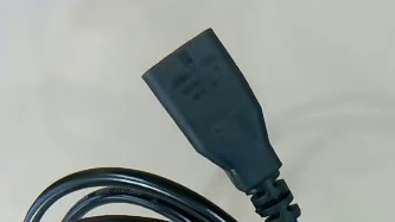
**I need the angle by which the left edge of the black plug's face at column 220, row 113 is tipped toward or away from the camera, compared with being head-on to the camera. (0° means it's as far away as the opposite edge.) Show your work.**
Normal (right, down, forward): [0.03, 0.03, -1.00]
Result: 4 degrees toward.

